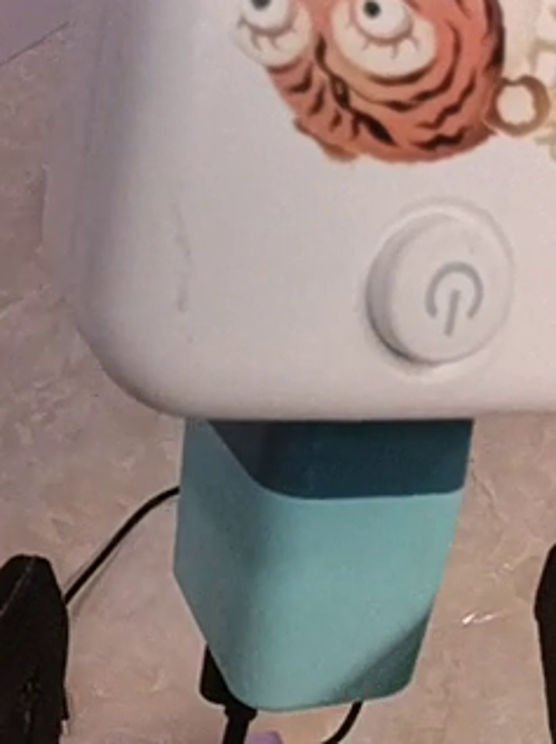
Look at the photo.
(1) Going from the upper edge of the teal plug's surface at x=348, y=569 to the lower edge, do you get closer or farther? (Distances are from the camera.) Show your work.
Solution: Normal (right, down, forward): (0.24, 0.40, -0.88)
Result: Farther
